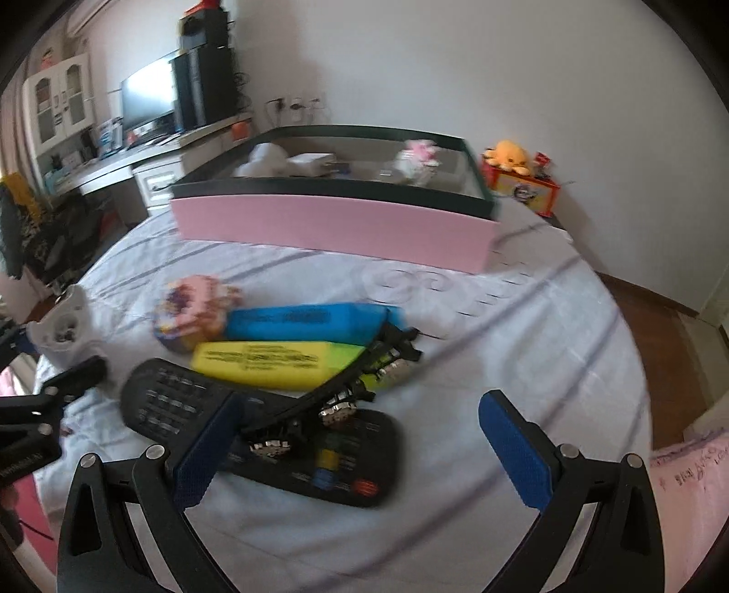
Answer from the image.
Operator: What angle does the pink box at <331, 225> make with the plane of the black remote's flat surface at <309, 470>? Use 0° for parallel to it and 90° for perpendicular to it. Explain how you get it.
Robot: Ends: right <493, 253>; left <169, 217>
Axis, left to right (right, down, forward): [0.98, 0.17, -0.12]
Other normal: [0.08, -0.70, -0.71]
Result: 3°.
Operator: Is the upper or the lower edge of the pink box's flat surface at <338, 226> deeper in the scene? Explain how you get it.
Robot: Normal (right, down, forward): [-0.20, 0.65, -0.73]
Result: Lower.
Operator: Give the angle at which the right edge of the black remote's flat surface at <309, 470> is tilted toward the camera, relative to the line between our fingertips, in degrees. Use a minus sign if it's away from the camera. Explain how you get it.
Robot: Normal (right, down, forward): [0.08, -0.70, -0.71]
Line between the fingertips: [1.00, 0.00, 0.02]
Result: -4
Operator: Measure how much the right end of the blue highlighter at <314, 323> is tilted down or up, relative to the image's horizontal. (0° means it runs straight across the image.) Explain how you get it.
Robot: Ends: right <404, 321>; left <224, 325>
Result: Up by 1°.
